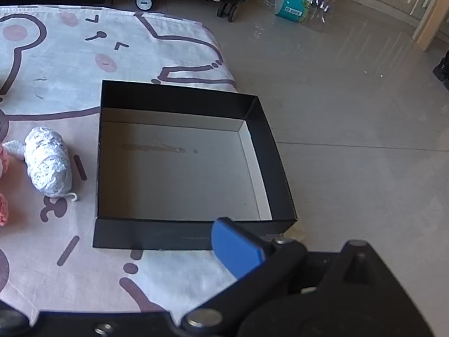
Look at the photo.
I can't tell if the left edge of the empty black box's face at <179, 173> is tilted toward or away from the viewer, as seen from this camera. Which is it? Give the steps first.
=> Normal (right, down, forward): x=0.35, y=-0.55, z=-0.76
Result: toward
